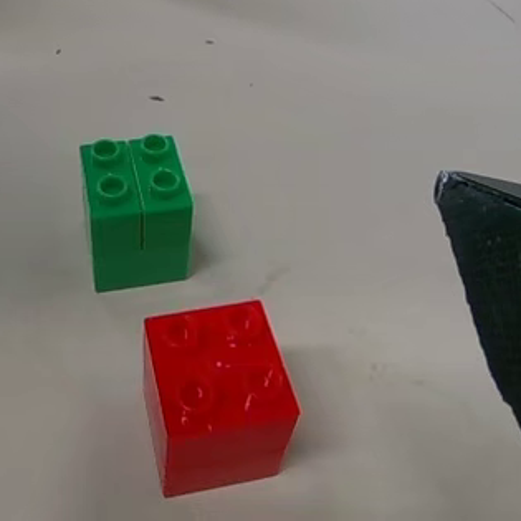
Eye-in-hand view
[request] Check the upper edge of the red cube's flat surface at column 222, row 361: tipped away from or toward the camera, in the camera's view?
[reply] Away.
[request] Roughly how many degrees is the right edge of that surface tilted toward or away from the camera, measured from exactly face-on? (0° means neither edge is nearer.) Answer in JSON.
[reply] {"direction": "away", "degrees": 3}
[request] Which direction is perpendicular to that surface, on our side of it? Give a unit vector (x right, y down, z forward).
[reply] [0.10, -0.51, -0.85]
